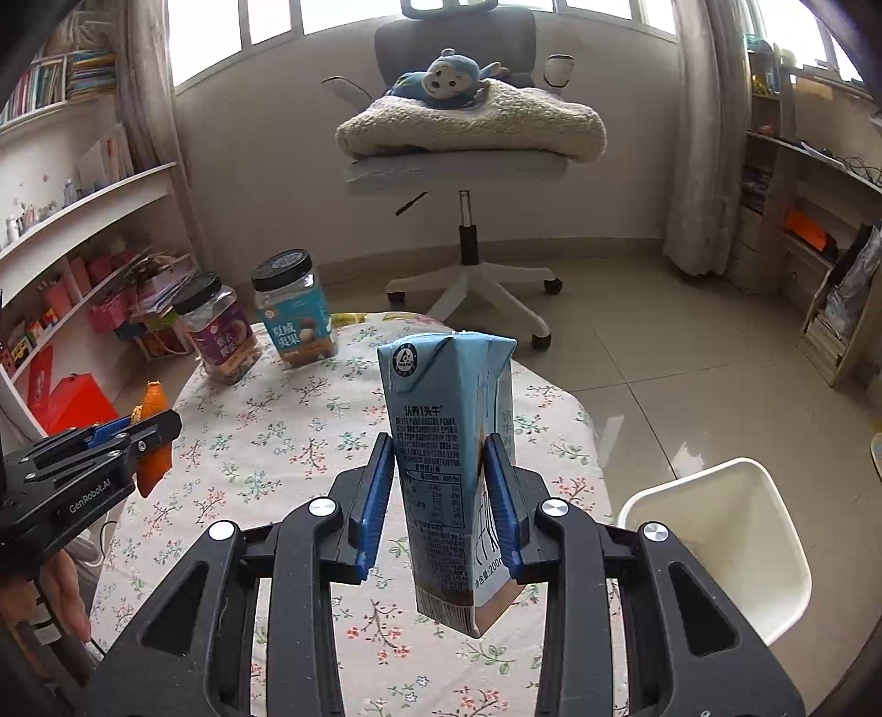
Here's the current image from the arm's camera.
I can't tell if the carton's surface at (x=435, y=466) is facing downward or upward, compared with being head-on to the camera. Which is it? down
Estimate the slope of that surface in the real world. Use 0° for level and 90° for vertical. 57°
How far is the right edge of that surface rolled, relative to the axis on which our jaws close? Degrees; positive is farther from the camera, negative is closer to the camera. -28
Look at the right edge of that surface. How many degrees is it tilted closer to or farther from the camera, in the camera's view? 30° closer
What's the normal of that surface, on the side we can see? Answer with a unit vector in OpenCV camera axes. x=-0.46, y=0.08, z=-0.88
